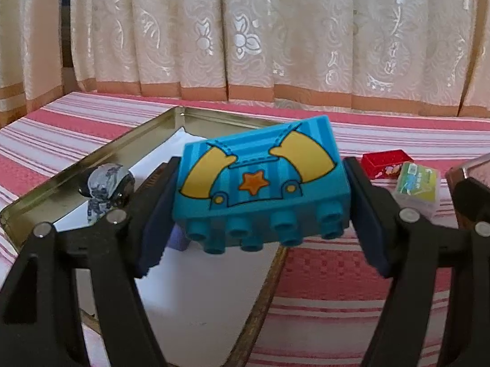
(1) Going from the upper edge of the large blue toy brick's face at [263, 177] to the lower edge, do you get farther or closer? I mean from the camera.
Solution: closer
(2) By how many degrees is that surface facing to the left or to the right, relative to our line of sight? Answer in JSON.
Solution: {"direction": "left", "degrees": 16}
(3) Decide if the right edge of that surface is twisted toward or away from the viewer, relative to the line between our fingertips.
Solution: toward
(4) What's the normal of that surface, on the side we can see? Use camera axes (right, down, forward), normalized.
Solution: x=-0.28, y=-0.50, z=-0.82
